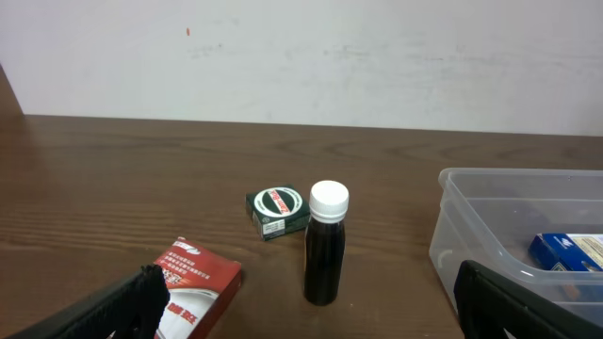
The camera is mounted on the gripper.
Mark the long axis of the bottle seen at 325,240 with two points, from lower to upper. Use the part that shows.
320,305 and 329,180

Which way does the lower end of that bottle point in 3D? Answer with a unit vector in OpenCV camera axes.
x=-0.03, y=0.91, z=0.41

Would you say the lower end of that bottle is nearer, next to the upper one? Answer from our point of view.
No

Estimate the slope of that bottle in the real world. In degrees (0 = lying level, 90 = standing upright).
83°

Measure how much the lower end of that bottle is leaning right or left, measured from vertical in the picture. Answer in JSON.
{"direction": "left", "degrees": 4}

